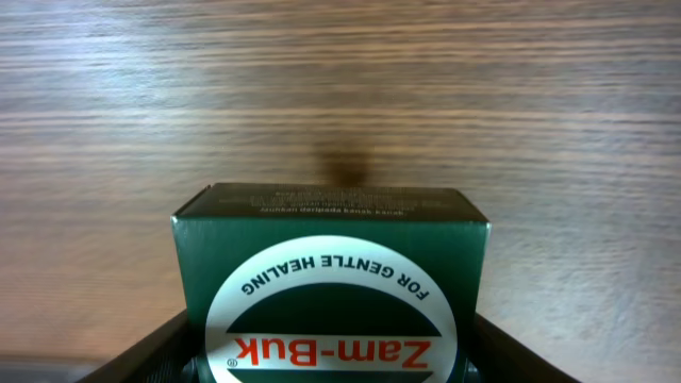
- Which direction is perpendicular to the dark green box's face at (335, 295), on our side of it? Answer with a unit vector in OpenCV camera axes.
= [-0.01, 0.28, -0.96]
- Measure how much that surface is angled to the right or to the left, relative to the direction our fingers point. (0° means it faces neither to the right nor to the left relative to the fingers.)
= to the left by 1 deg
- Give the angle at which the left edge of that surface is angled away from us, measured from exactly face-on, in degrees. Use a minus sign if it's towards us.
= 2
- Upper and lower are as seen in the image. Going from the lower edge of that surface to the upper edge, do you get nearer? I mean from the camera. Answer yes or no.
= yes
